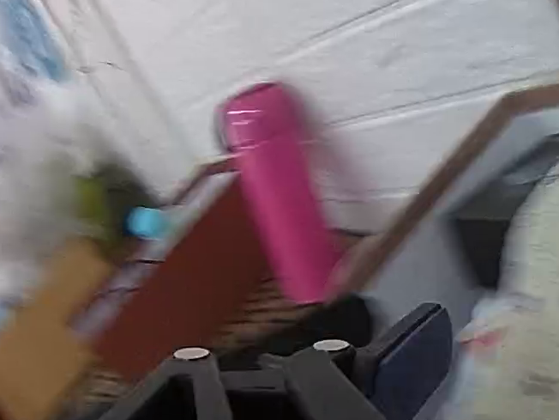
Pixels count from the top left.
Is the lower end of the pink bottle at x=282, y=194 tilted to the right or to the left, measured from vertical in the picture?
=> Right.
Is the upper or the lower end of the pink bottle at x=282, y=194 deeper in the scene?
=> Lower.
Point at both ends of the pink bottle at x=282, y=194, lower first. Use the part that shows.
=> x=316, y=302 and x=255, y=85
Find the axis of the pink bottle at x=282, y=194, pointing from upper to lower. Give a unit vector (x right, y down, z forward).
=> x=0.28, y=0.94, z=0.21
